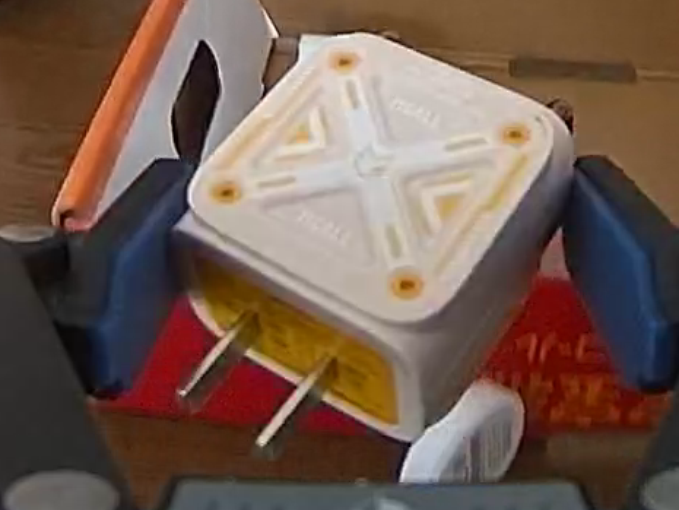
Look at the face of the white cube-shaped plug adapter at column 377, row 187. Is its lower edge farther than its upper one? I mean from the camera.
No.

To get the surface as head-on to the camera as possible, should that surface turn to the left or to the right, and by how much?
Turn it right by 5 degrees.

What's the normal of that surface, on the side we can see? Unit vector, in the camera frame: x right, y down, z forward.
(-0.09, -0.57, -0.81)

